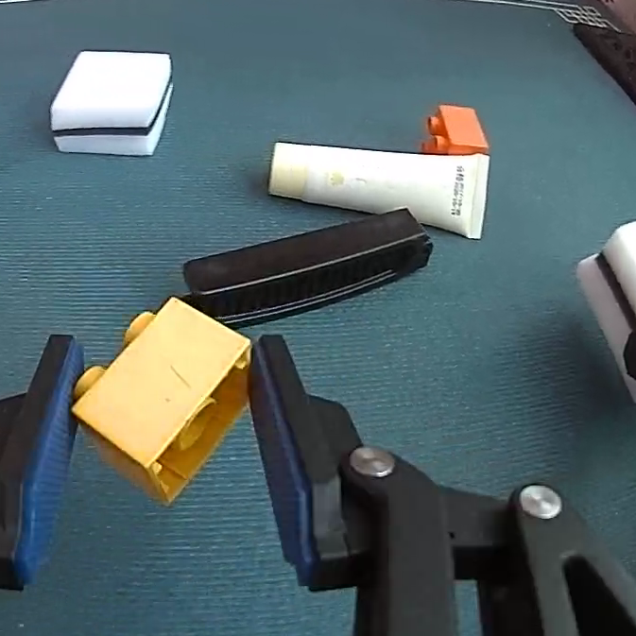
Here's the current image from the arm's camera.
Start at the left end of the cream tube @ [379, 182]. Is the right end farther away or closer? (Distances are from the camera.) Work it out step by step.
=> Ends: right [486, 198]; left [270, 168]
Axis, left to right (right, down, forward): x=0.98, y=0.13, z=0.15
Result: Farther away.
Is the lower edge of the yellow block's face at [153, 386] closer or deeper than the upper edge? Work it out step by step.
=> Normal (right, down, forward): x=0.17, y=-0.49, z=-0.85
Result: Closer.
